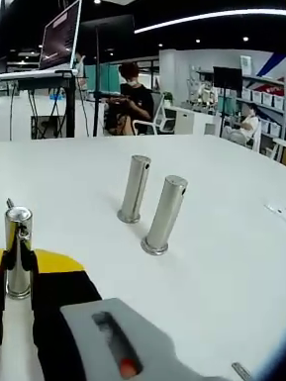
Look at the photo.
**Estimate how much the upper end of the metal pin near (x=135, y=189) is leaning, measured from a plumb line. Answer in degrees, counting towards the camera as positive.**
-1

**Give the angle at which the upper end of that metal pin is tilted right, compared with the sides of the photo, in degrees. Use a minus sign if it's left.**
12

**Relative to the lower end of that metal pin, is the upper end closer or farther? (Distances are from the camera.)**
closer

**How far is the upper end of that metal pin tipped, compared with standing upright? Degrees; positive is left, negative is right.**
1

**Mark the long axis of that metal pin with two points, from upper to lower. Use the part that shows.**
(x=141, y=155) and (x=126, y=222)

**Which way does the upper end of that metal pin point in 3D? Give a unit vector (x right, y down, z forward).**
(0.21, -0.90, -0.38)

